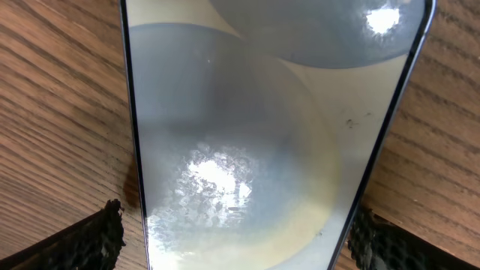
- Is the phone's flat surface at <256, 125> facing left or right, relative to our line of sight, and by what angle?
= Left by 1°.
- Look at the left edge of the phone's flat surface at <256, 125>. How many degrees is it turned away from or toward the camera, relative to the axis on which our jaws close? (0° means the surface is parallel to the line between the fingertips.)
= Away from the camera by 4°.
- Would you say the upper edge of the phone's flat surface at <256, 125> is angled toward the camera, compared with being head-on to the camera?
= Yep.
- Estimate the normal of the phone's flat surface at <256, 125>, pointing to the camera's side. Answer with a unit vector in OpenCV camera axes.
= x=-0.07, y=0.42, z=-0.90
